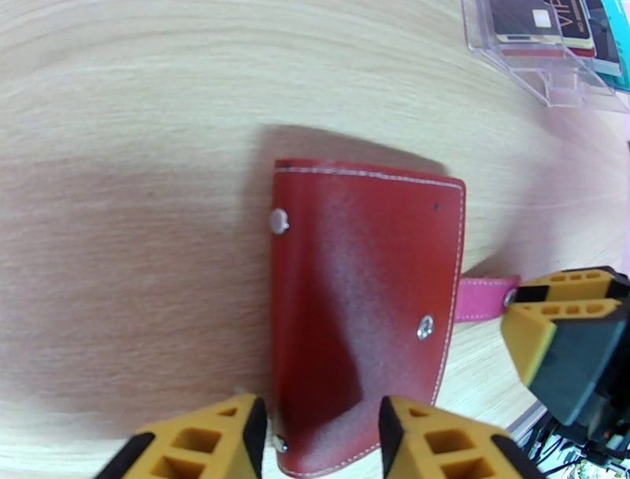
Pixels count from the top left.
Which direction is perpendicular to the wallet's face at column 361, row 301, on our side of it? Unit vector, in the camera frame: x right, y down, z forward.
x=0.49, y=0.13, z=-0.86
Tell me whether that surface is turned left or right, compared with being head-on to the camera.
Right.
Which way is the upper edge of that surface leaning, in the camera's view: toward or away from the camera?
Toward.
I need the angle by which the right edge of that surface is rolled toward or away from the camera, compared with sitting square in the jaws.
Away by 29 degrees.
